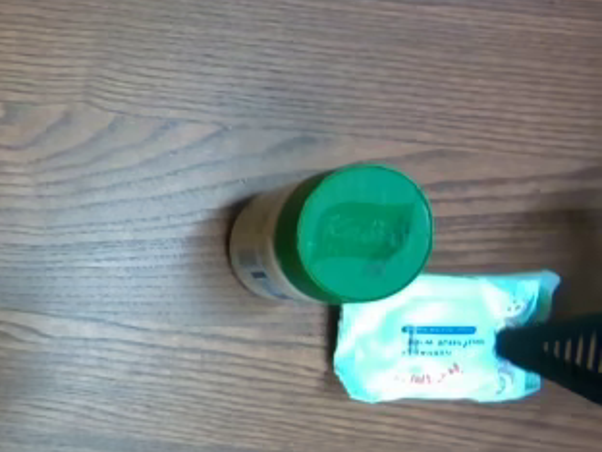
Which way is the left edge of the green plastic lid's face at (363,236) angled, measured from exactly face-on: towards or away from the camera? Towards.
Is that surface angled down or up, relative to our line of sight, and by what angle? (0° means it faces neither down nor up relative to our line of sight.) 2 degrees up.
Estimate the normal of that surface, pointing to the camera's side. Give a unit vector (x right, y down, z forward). x=0.45, y=-0.05, z=-0.89
